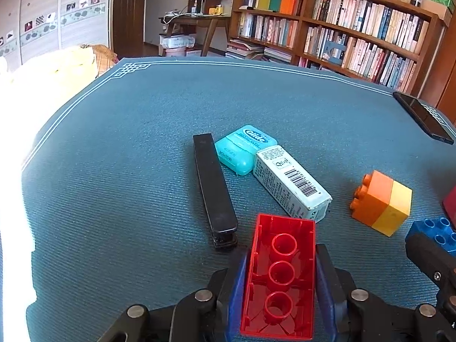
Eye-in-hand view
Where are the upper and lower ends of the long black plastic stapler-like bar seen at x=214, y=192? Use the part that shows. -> x=201, y=133 and x=230, y=250
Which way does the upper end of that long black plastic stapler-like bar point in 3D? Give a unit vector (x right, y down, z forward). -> [-0.22, -0.68, 0.70]
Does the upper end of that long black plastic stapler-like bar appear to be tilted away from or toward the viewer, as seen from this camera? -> Away
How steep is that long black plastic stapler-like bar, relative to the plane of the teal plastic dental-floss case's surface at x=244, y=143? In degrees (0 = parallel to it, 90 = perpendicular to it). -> 1°
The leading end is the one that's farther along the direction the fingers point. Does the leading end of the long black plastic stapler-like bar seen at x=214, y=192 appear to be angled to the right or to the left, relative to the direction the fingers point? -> Left
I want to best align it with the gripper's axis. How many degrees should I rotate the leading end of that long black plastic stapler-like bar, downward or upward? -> Turn it 37° down
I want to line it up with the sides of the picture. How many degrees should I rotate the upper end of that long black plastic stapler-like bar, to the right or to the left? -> Turn it 14° right
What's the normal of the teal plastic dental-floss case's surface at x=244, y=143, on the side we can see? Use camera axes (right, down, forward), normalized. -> [0.04, -0.71, -0.71]
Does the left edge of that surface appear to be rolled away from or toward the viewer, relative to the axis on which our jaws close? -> Toward
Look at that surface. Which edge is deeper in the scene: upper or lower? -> Upper
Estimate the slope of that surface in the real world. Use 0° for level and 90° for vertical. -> 3°
